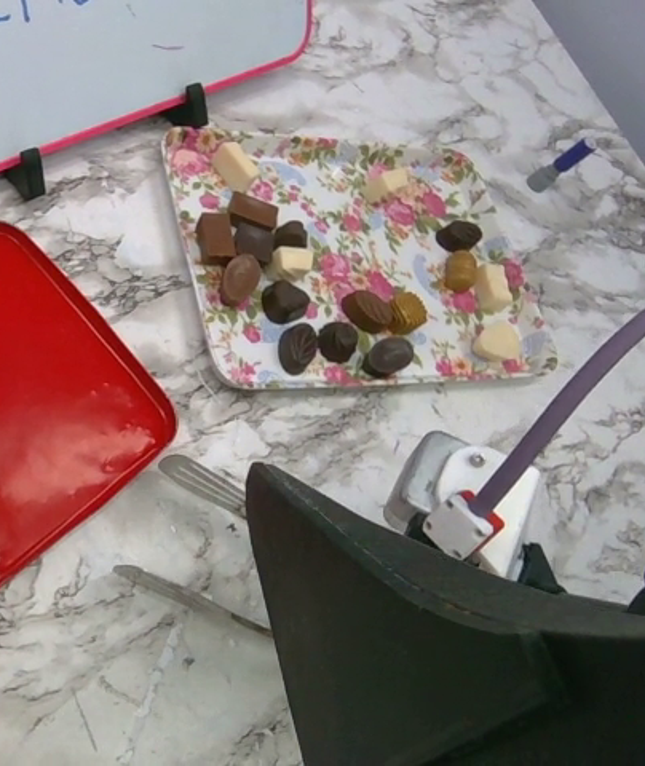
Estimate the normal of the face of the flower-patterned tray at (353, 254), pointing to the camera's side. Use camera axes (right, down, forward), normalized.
x=0.54, y=-0.39, z=-0.74

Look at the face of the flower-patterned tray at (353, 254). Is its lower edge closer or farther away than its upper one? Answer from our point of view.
Closer

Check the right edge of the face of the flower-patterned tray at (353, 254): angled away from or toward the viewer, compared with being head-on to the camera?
Away from the viewer

